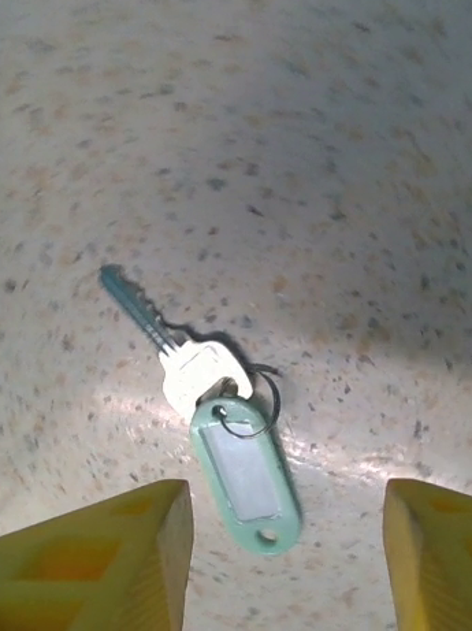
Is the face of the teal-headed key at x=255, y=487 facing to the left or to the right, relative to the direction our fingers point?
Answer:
Left.
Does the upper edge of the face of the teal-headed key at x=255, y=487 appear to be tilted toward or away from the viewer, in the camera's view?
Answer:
Toward.
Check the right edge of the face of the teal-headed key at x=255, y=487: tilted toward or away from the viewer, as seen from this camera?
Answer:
Toward.
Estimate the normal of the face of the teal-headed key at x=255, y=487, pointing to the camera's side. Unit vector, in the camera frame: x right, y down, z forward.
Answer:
[-0.29, 0.28, -0.92]
